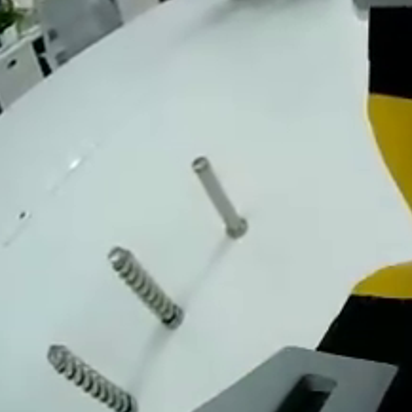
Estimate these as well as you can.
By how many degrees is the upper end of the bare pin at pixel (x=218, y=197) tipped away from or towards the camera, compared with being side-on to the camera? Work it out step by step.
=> Ends: upper (x=197, y=157); lower (x=242, y=235)
Axis, lower to upper (right, down, forward): [-0.43, -0.69, -0.58]
Result: 36 degrees towards the camera
